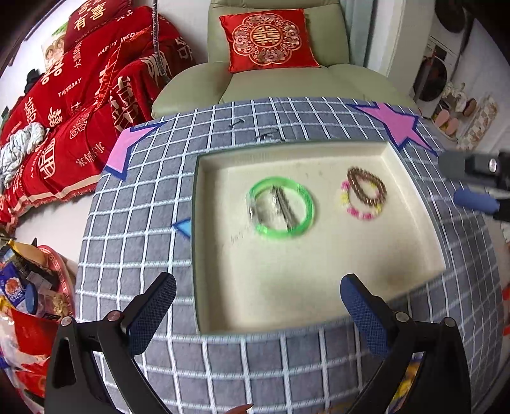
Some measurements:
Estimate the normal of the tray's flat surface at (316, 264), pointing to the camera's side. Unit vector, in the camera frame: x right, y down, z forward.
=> x=-0.05, y=-0.50, z=-0.86
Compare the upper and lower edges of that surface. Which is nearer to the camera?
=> the lower edge
